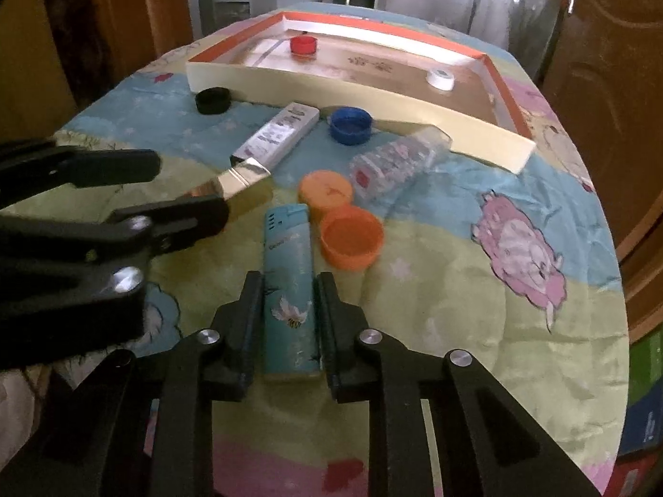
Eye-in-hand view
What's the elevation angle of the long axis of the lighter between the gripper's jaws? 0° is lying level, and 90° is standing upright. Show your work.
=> Ends: upper <284, 203>; lower <292, 379>
Axis, lower to upper (right, down, forward): (-0.13, -0.84, 0.53)
Up: (0.11, -0.54, -0.84)
Result: 0 degrees
